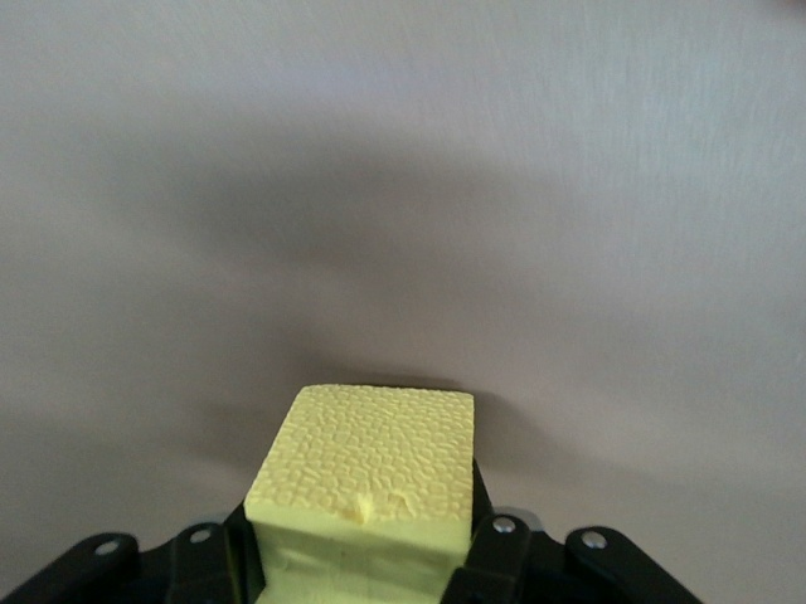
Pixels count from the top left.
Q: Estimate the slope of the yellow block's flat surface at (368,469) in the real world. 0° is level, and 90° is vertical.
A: 88°
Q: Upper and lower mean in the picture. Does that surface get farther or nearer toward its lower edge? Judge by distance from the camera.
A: nearer
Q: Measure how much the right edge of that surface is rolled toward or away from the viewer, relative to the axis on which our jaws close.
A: 0°
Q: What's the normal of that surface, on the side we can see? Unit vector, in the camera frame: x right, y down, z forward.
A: x=-0.01, y=-0.94, z=-0.33
